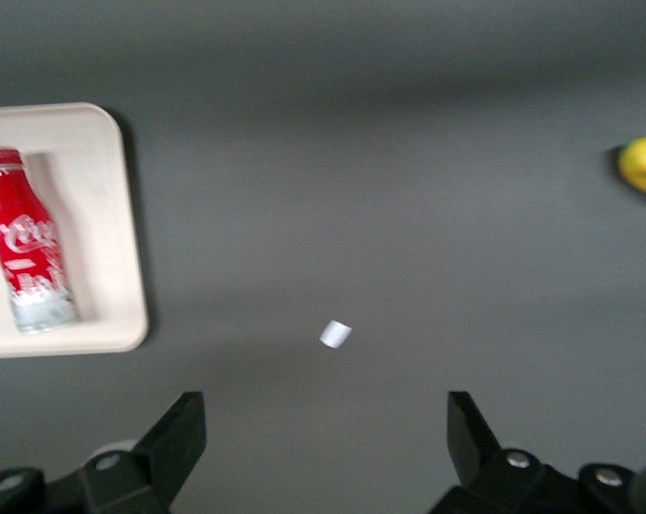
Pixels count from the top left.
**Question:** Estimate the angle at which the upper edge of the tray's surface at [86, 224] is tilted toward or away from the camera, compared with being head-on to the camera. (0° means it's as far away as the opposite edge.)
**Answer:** Toward by 4°.

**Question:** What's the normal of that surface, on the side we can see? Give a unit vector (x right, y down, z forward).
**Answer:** [-0.06, 0.12, -0.99]

